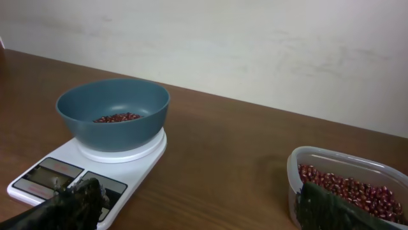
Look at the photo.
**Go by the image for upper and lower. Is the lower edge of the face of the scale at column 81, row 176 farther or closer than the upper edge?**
Closer.

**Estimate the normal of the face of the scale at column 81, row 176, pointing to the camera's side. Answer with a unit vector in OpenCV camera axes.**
x=0.08, y=-0.82, z=-0.56

